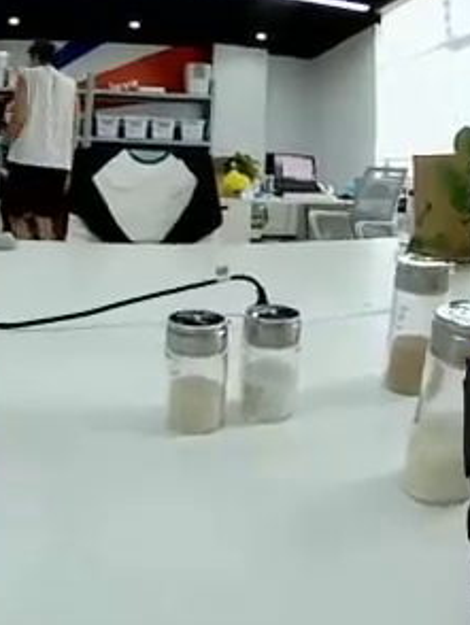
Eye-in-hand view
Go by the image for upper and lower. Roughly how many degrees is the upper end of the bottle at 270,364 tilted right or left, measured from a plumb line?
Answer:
2° left
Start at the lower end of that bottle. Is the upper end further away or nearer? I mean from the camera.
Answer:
nearer
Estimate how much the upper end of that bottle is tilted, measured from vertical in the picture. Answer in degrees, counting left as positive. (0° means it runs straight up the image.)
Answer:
-3
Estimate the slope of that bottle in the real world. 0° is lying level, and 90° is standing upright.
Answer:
86°
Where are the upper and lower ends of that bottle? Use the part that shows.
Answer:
272,305 and 267,422
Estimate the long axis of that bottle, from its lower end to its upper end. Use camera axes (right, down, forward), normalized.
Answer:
x=0.02, y=-0.97, z=-0.26
